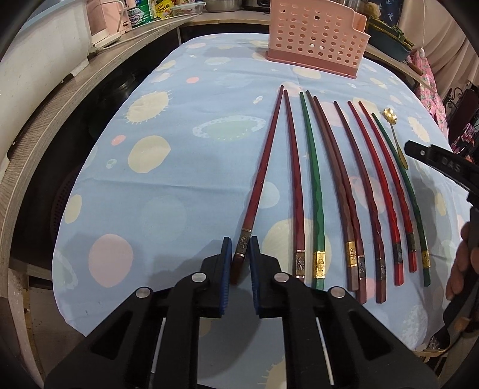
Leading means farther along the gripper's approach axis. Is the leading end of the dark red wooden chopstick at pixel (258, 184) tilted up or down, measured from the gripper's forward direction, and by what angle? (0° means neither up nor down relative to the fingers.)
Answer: 49 degrees up.
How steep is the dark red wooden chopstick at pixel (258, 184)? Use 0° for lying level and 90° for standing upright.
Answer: 0 degrees.
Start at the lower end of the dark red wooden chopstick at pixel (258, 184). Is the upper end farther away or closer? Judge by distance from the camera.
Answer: Farther away.
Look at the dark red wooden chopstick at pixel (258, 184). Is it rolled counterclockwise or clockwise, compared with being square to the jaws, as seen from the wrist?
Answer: Clockwise.
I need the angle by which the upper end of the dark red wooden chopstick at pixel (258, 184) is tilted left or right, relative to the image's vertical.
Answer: 14 degrees right.
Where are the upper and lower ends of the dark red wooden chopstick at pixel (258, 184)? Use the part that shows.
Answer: (282, 85) and (231, 283)
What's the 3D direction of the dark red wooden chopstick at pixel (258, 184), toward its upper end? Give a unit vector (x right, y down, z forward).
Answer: (0.26, -0.87, 0.42)
